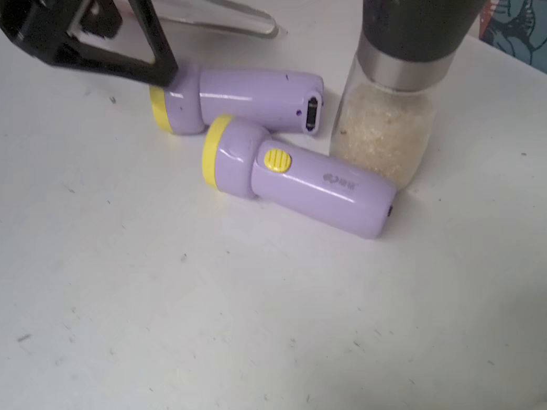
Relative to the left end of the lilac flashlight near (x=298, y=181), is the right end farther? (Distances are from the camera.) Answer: No.
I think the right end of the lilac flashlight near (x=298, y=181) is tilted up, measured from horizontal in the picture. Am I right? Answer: No.
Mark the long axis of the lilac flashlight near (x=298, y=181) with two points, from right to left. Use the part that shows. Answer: (x=390, y=214) and (x=204, y=146)
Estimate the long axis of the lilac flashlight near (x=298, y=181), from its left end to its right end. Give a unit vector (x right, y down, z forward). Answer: [0.92, 0.31, -0.25]
